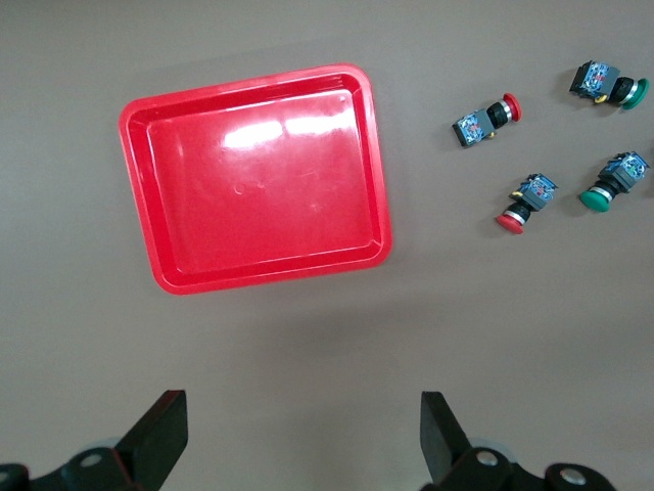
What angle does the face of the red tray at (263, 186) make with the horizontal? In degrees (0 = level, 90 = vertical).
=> 0°
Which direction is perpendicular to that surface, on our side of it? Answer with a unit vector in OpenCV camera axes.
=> (-0.03, 0.16, -0.99)
